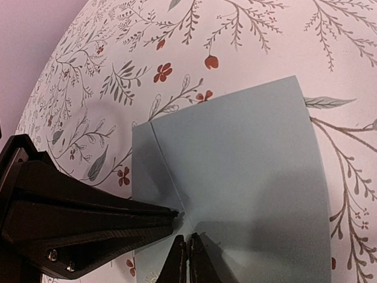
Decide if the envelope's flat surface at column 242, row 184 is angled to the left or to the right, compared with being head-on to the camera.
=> left
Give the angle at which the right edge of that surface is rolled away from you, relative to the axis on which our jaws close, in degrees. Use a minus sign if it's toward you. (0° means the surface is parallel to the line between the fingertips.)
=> -31
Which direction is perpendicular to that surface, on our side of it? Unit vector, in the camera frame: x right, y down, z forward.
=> (-0.51, -0.26, -0.82)
